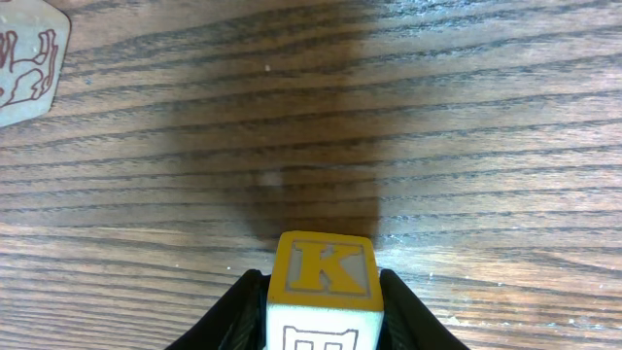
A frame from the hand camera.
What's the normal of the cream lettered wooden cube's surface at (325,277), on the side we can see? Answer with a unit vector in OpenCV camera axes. [0.05, -0.88, -0.47]
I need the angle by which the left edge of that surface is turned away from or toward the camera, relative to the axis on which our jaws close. 2° toward the camera.
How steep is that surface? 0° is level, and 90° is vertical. 87°.
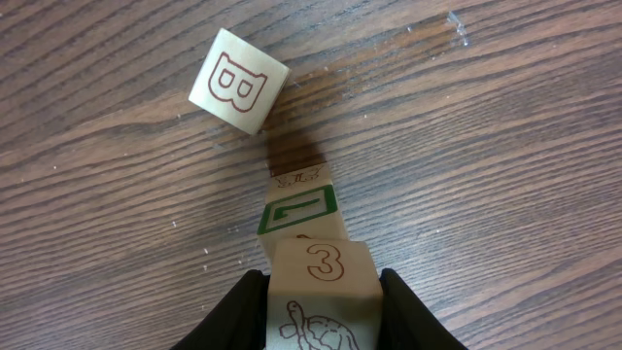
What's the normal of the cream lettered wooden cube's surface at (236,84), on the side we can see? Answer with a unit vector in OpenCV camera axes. [0.03, 0.30, -0.95]
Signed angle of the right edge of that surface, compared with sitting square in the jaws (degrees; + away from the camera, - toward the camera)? 2
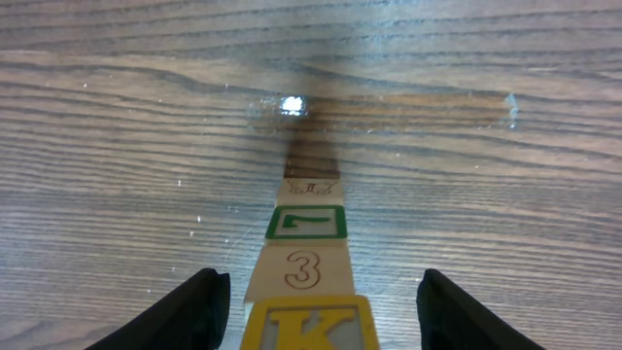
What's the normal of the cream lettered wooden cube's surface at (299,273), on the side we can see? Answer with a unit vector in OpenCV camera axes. [0.00, -0.94, -0.34]
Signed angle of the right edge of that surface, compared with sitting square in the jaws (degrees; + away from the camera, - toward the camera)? -1
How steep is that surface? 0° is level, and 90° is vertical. 88°.
